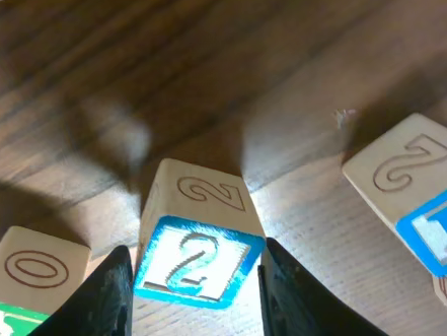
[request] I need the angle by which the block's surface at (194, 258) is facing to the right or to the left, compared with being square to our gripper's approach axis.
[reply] Right by 4 deg
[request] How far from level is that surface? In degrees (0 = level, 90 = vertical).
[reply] 5 deg
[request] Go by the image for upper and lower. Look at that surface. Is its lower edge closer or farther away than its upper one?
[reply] Farther away
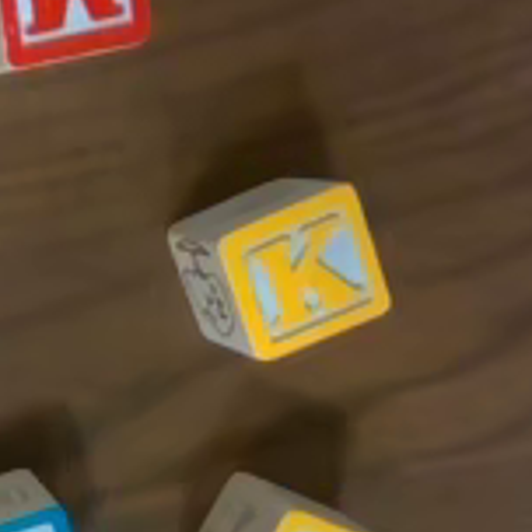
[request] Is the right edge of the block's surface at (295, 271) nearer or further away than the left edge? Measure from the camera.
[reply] Further away
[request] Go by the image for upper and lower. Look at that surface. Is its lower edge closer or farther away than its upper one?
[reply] Farther away
